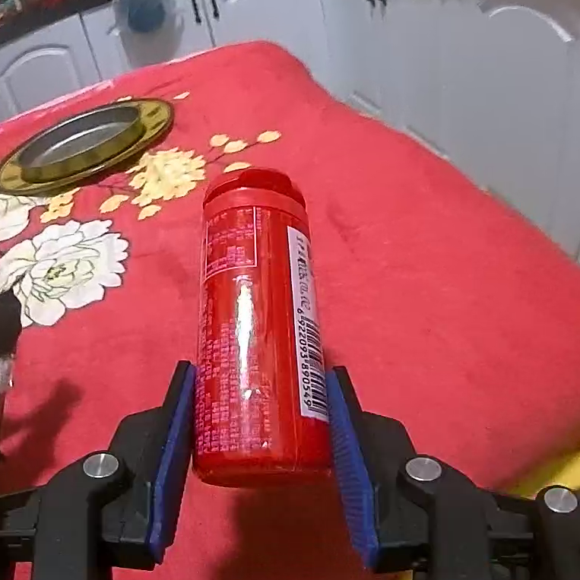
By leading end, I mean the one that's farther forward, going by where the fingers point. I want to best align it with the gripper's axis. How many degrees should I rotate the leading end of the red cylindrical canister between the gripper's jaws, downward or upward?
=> turn it down by 39 degrees
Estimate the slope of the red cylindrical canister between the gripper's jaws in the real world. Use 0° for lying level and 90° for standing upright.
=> 14 degrees
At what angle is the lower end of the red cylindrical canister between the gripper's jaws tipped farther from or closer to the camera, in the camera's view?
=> closer by 32 degrees
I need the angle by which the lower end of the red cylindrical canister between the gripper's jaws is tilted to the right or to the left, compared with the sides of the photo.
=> right by 1 degree
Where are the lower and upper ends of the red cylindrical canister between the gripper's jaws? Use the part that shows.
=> x=260, y=485 and x=255, y=167
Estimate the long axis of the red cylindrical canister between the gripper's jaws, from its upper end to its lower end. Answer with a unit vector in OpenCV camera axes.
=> (0.05, 0.84, -0.54)
